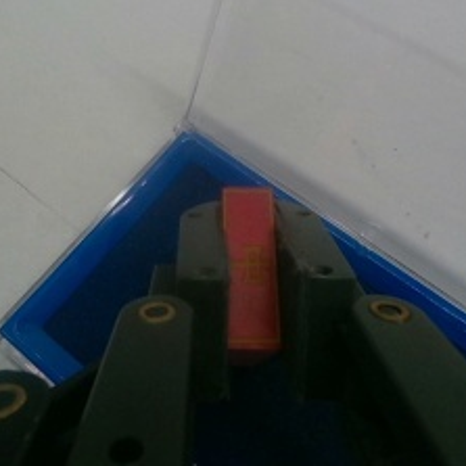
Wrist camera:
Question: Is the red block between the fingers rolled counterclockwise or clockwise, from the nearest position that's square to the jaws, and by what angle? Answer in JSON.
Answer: {"direction": "counterclockwise", "degrees": 3}

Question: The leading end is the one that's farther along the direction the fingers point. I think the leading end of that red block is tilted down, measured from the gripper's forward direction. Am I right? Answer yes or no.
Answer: no

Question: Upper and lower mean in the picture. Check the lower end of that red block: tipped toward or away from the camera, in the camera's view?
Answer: toward

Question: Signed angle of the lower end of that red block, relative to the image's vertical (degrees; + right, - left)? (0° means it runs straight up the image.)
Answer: 5

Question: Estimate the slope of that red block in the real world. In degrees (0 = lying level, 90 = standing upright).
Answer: 4°

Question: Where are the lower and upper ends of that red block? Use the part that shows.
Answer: (260, 364) and (245, 187)

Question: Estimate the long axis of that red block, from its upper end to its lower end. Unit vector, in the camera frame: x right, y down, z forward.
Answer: x=0.06, y=0.91, z=-0.41

